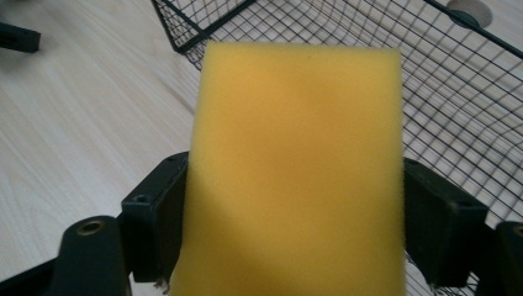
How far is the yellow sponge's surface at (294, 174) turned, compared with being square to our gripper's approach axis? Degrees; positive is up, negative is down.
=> 27
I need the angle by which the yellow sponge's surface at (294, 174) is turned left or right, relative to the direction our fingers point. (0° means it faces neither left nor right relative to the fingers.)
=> 3° left.
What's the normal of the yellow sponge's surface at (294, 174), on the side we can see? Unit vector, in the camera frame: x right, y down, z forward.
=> (-0.04, -0.17, -0.99)
